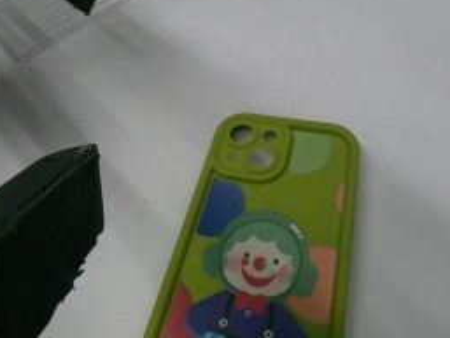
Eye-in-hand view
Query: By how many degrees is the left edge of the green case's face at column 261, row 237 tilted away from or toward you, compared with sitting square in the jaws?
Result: 6° away from me.
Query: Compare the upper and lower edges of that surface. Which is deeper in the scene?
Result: The upper edge.
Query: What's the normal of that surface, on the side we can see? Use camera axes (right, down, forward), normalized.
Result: [-0.15, -0.51, -0.85]
